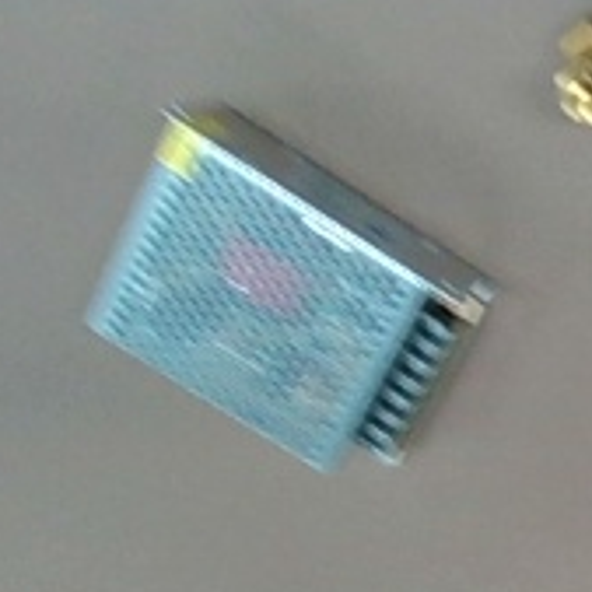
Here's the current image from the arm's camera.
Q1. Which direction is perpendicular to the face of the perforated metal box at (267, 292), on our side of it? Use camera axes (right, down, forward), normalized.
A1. x=-0.46, y=0.33, z=-0.83

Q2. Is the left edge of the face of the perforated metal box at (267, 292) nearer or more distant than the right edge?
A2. More distant.

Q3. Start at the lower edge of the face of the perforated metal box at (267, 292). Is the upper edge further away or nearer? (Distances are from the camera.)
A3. Nearer.

